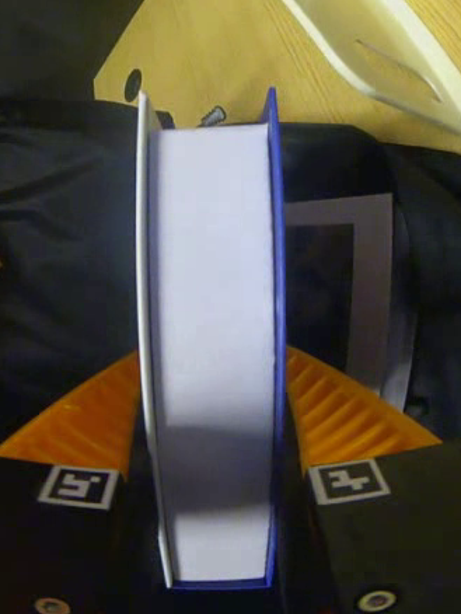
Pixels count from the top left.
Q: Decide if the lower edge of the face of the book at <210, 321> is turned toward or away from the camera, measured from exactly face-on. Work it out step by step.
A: Normal (right, down, forward): (0.03, 0.12, -0.99)
Result: Away
